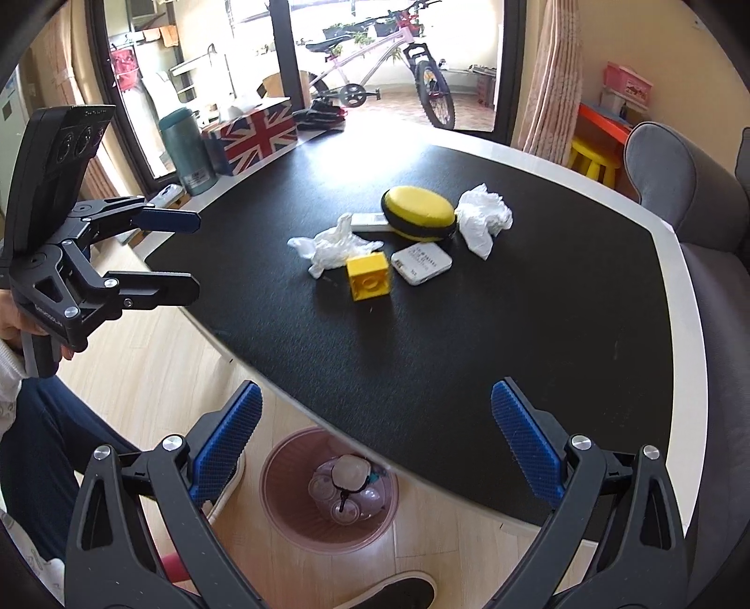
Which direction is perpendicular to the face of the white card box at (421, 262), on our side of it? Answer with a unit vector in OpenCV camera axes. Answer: [-0.06, -0.59, -0.80]
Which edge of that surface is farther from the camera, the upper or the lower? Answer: Upper
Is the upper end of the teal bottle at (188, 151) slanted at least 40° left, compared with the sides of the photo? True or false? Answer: False
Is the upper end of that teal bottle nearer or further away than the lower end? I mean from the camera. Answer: Nearer
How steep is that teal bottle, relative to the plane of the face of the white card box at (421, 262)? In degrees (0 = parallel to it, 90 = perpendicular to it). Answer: 87°
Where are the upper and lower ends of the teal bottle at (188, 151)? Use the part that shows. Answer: (175, 110) and (203, 192)
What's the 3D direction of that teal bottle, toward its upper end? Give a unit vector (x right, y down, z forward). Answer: [-0.05, -0.64, -0.77]
